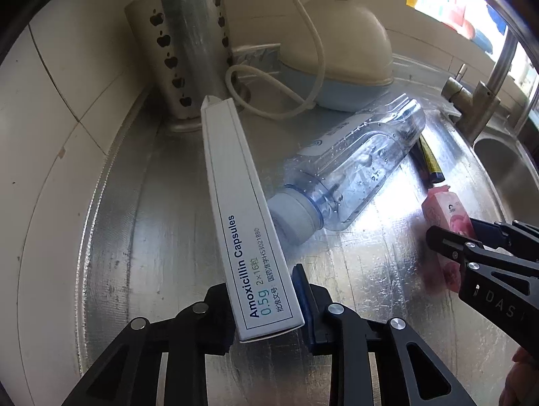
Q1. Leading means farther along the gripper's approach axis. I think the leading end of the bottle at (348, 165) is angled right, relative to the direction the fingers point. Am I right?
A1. yep

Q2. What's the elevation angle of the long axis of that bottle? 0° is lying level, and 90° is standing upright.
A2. 3°

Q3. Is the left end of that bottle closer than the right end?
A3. yep

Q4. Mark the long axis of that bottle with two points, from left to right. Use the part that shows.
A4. (277, 231) and (415, 98)

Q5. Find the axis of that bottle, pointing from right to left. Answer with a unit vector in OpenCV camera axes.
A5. x=-0.73, y=0.63, z=-0.26

